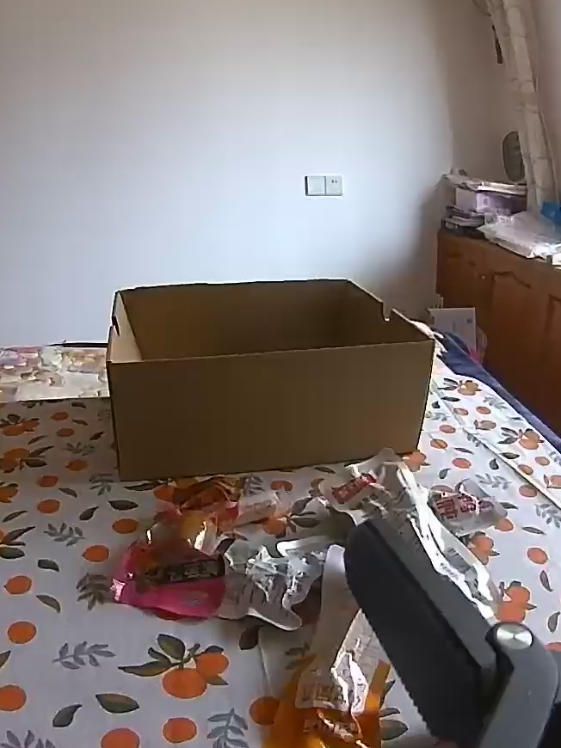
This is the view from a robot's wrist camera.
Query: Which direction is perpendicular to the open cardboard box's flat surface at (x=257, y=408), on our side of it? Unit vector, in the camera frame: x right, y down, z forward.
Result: x=0.26, y=0.44, z=-0.86
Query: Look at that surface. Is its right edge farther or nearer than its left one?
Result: farther
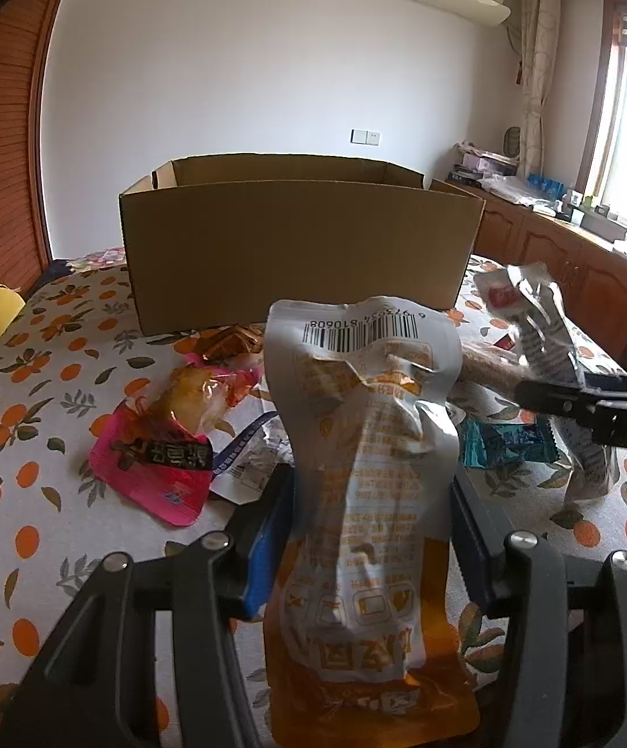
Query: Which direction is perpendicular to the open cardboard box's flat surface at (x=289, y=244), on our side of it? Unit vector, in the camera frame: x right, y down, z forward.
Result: x=0.24, y=0.67, z=-0.70
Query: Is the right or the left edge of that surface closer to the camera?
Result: left
